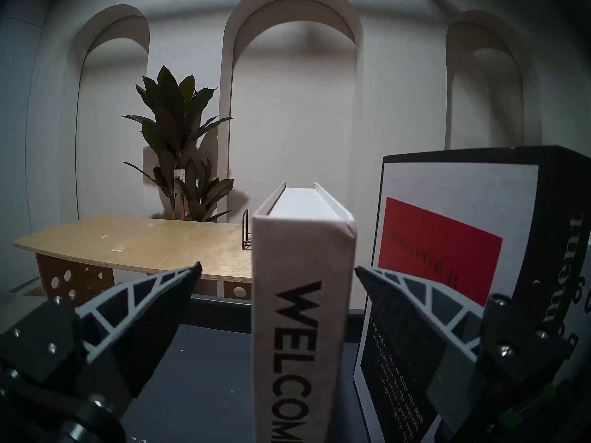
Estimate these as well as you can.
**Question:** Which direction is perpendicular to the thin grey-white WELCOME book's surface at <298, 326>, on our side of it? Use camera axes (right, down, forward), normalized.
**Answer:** x=0.01, y=0.23, z=-0.97

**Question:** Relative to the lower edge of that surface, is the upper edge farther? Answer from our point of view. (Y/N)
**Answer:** N

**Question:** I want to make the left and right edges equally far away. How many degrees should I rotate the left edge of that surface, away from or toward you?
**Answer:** turn it away from me by 1 degree

